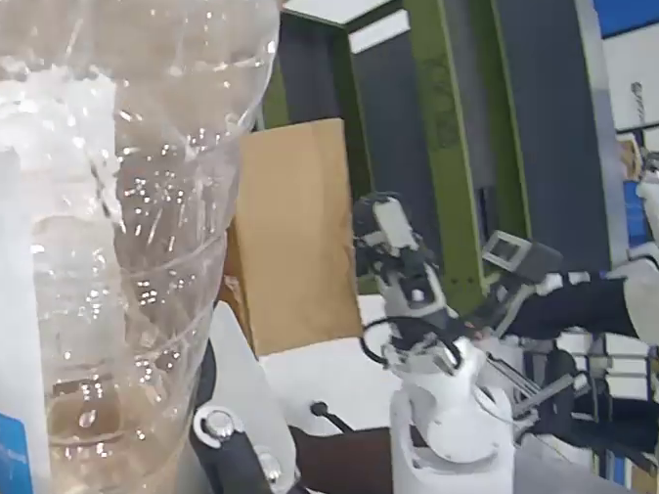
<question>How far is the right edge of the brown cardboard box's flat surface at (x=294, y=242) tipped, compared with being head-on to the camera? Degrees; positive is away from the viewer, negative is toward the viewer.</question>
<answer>31</answer>
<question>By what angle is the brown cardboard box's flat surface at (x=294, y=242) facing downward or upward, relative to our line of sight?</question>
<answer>1 deg up</answer>
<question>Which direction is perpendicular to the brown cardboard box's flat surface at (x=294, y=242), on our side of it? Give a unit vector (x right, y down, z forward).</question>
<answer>[0.56, 0.00, -0.83]</answer>
